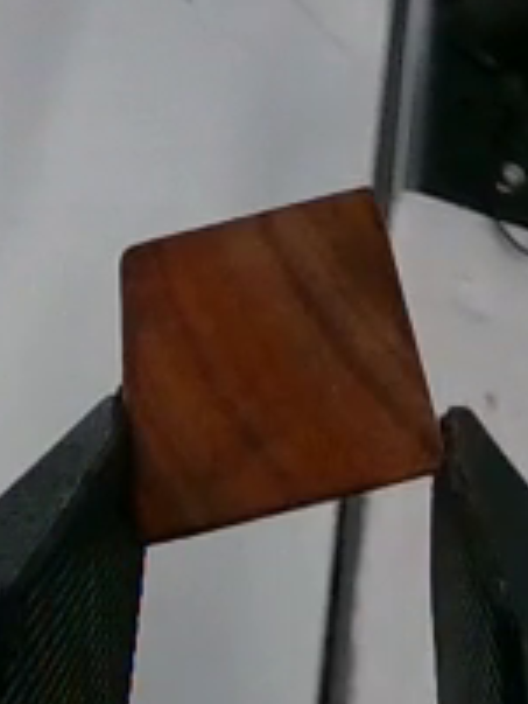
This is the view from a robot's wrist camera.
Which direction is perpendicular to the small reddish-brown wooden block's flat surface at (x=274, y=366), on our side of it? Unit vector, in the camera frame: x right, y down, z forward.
(-0.20, -0.66, -0.72)
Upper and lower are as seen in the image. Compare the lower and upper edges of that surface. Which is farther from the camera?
Upper
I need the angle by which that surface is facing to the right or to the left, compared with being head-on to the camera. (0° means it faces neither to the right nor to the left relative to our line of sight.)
Left by 15 deg
